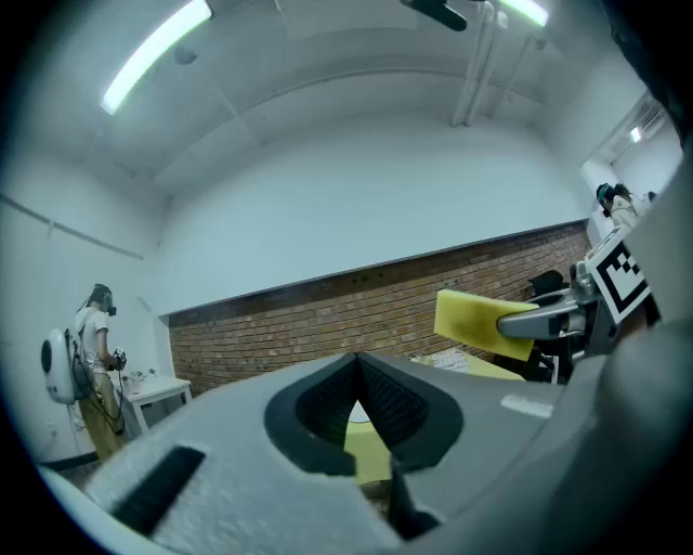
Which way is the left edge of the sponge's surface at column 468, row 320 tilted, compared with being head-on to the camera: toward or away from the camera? away
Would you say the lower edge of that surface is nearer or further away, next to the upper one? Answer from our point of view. further away
